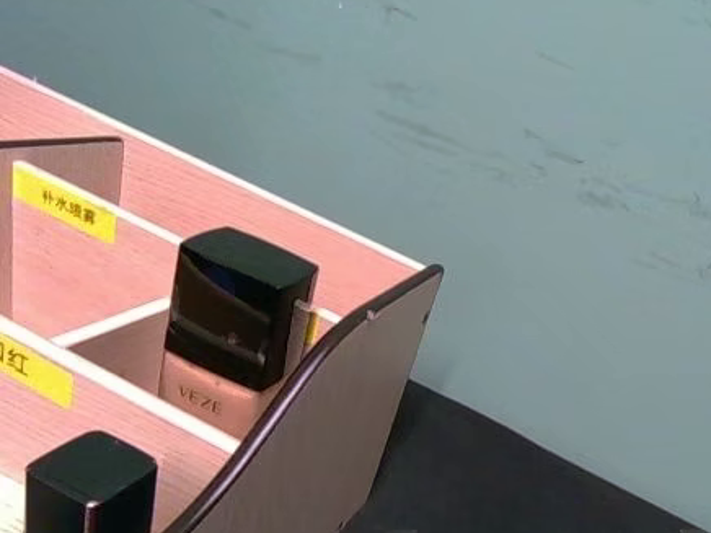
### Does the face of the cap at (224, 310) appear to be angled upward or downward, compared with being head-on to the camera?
Down

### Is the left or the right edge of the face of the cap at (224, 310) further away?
Left

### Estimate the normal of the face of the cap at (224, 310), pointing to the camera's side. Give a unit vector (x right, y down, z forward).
[-0.39, 0.27, -0.88]

